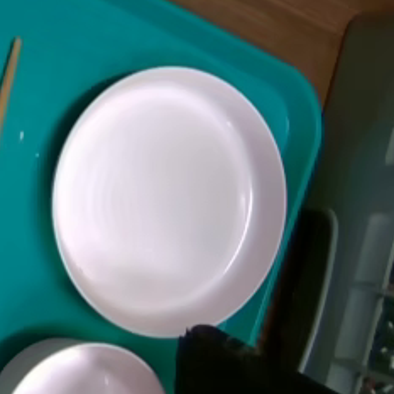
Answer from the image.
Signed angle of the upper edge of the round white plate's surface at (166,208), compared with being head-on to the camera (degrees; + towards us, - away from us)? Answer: 6
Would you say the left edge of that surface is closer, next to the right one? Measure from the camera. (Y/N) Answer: Y
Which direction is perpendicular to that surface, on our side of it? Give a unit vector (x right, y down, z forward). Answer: [0.64, 0.06, -0.77]
